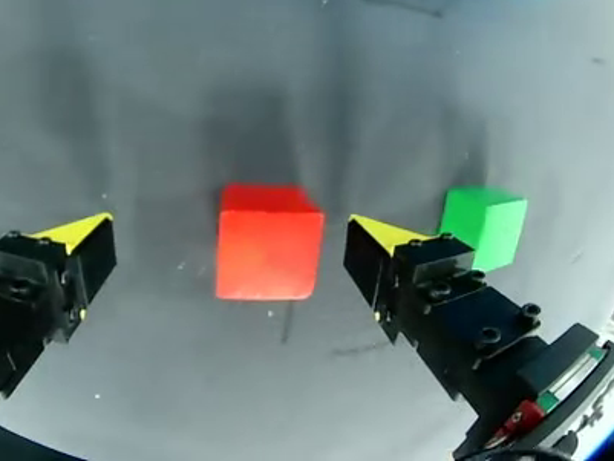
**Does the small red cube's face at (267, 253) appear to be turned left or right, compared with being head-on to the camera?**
right

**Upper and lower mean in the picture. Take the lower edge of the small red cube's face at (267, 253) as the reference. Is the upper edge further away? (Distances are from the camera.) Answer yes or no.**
no

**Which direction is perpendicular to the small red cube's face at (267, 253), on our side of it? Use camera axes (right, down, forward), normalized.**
(0.25, 0.37, -0.90)

